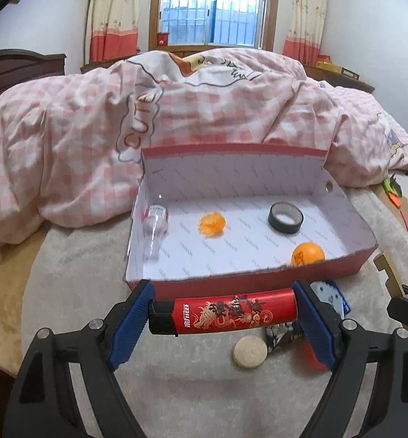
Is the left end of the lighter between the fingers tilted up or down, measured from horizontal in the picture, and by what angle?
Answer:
7 degrees down
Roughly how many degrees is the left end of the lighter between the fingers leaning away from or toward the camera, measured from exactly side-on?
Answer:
0 degrees
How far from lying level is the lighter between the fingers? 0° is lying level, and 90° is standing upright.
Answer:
6 degrees
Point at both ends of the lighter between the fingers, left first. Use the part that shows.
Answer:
<148, 320> and <297, 301>
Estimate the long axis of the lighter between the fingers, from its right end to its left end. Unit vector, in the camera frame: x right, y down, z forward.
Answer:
(-0.99, 0.12, 0.03)
